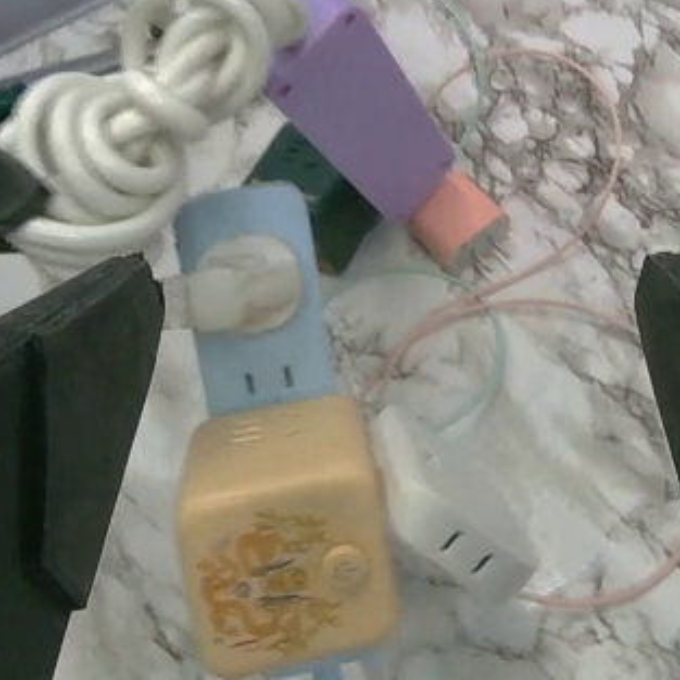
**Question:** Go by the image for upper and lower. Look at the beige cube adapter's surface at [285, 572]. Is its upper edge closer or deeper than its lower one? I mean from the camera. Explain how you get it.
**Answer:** Normal (right, down, forward): (0.02, 0.29, -0.96)
Result: Closer.

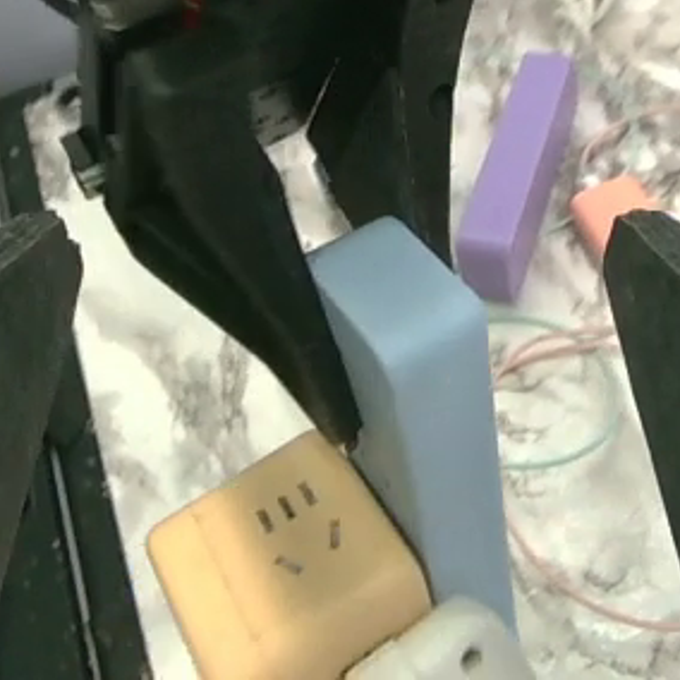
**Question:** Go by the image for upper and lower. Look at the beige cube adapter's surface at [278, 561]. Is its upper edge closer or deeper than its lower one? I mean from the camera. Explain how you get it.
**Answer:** Normal (right, down, forward): (-0.18, -0.59, -0.79)
Result: Deeper.

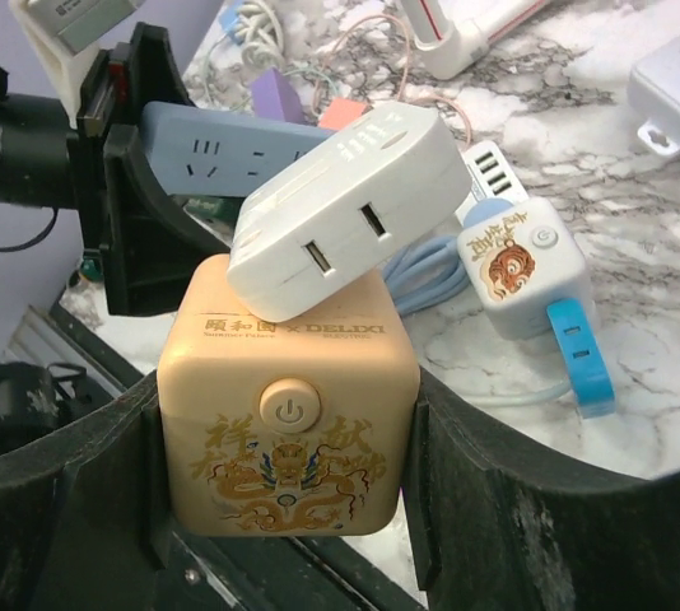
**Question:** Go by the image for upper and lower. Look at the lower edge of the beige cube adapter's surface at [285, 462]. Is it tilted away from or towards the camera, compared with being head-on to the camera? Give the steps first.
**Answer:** Normal (right, down, forward): (0.10, 0.43, -0.90)
Result: Away from the camera.

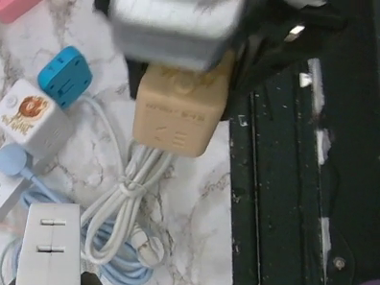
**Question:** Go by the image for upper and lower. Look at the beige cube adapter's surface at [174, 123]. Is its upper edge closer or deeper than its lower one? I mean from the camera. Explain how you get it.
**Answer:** Normal (right, down, forward): (-0.21, 0.74, -0.64)
Result: Closer.

